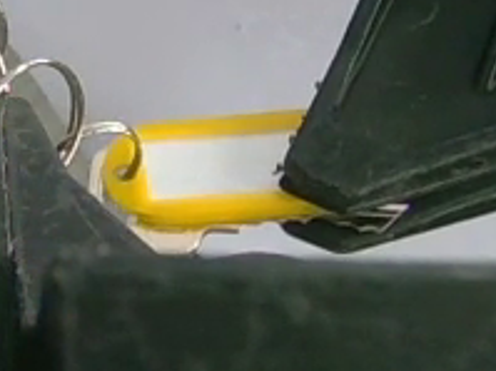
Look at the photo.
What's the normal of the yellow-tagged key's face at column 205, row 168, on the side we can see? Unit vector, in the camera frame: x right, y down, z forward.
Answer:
(-0.03, -0.57, -0.82)
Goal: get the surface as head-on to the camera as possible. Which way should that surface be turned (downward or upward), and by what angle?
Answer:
Turn it downward by 36 degrees.
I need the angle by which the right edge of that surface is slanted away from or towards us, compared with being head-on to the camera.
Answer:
Towards us by 4 degrees.
